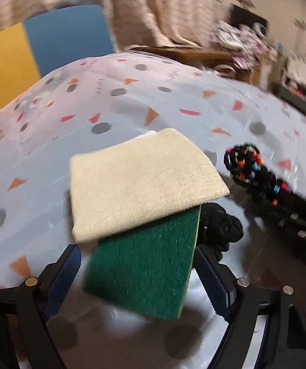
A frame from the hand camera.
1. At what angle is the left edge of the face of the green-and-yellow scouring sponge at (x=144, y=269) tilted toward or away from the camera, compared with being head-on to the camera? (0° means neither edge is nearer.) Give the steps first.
Normal (right, down, forward): x=-0.23, y=-0.47, z=-0.85
Result: 15° away from the camera
